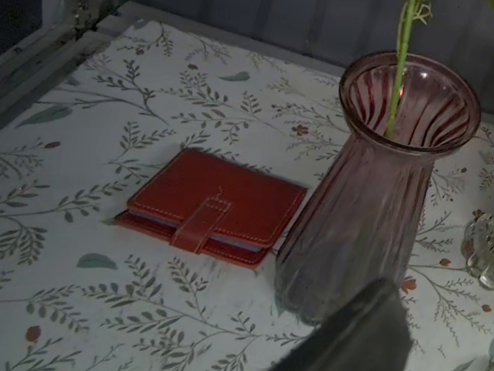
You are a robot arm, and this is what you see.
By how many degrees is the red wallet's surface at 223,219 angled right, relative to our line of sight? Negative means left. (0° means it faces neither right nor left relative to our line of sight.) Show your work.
Normal (right, down, forward): (0.12, -0.64, -0.76)
Result: 7

